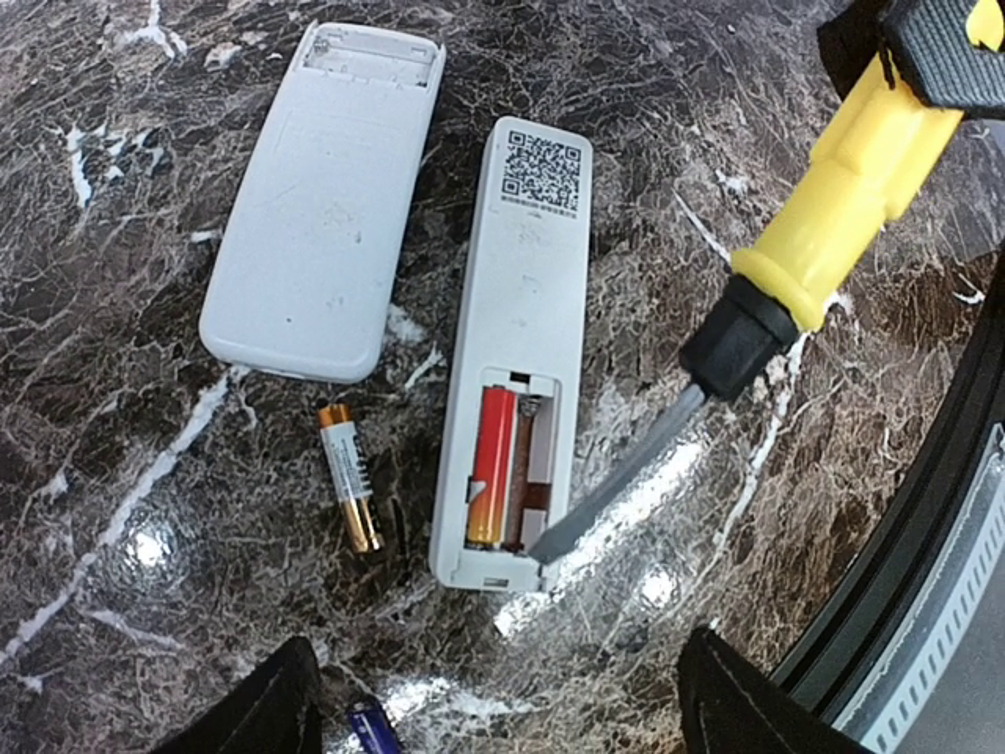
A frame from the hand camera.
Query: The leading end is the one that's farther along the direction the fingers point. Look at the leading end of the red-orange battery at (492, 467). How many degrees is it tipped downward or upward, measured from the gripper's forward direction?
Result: 55 degrees upward.
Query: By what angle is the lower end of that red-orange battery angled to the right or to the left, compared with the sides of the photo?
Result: 7 degrees to the left.
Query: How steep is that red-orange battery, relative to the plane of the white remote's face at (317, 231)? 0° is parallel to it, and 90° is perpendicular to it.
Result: 2 degrees.
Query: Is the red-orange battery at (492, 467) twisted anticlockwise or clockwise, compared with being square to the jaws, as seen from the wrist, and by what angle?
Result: 9 degrees clockwise.
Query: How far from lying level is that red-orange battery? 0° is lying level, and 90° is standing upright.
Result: 1 degree.
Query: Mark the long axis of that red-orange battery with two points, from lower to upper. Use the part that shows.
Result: (482, 546) and (501, 388)
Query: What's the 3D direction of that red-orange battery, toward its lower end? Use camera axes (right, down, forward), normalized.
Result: (-0.11, 0.97, -0.19)
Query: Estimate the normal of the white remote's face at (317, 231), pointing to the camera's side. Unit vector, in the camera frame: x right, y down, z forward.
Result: (0.28, -0.18, -0.94)
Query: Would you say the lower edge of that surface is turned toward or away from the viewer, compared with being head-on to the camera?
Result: Toward the viewer.
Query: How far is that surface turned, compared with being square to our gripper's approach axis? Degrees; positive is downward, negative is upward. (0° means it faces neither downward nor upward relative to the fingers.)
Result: -34
